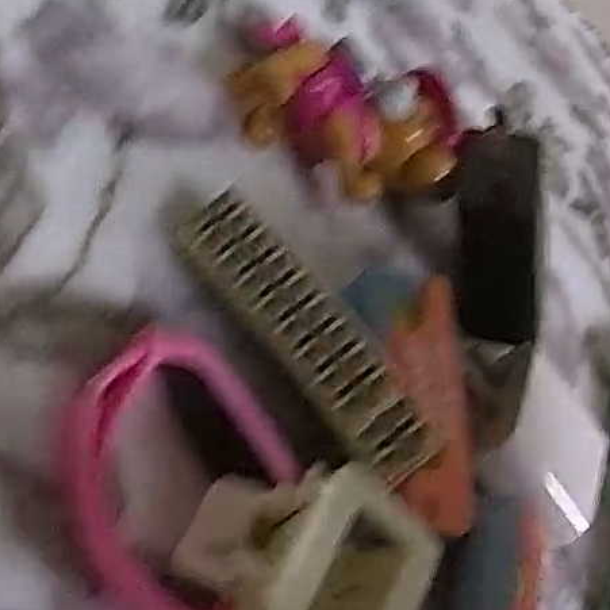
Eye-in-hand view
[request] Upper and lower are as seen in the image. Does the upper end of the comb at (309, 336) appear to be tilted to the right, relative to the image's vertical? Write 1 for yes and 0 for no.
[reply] 0
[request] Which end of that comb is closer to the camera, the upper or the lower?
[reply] lower
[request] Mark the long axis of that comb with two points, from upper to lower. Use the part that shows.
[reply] (194, 206) and (414, 474)
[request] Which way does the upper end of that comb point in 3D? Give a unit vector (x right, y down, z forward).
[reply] (-0.65, -0.71, 0.27)
